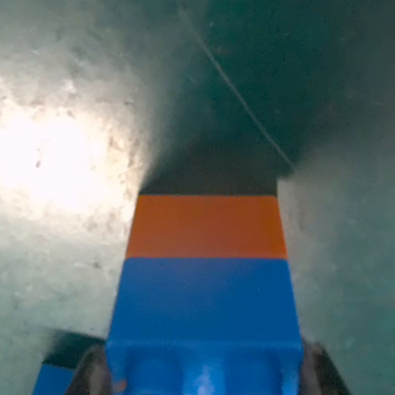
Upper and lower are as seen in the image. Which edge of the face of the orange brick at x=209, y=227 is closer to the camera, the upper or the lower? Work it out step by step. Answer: Normal (right, down, forward): x=0.01, y=-0.81, z=-0.59
Result: the lower edge
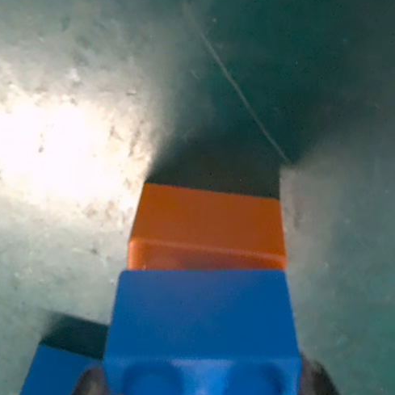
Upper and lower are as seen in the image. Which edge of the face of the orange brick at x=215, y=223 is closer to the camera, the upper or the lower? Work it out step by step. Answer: Normal (right, down, forward): x=0.11, y=-0.78, z=-0.62
Result: the lower edge
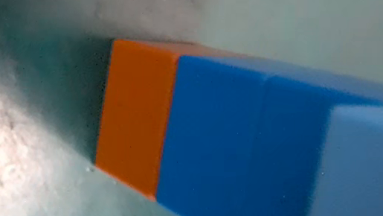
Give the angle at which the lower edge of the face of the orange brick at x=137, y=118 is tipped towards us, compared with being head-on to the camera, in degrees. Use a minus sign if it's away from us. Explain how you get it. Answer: Normal (right, down, forward): x=-0.61, y=0.06, z=-0.79
Result: -5
